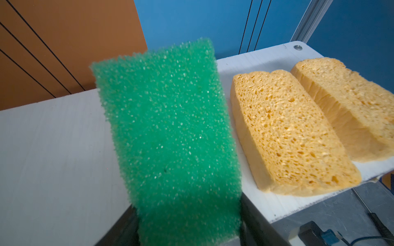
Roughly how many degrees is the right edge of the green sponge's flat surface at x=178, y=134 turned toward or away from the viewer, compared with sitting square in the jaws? away from the viewer by 9 degrees
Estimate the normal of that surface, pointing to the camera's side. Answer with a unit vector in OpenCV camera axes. [0.20, -0.02, -0.98]
